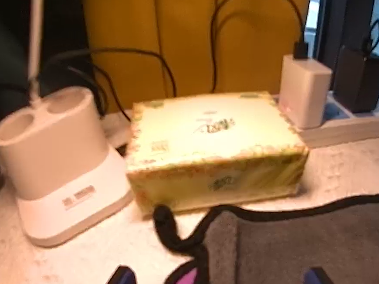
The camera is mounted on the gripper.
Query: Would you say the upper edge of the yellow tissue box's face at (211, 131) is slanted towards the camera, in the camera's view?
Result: No.
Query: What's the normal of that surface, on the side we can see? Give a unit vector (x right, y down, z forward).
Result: x=-0.07, y=-0.77, z=-0.63
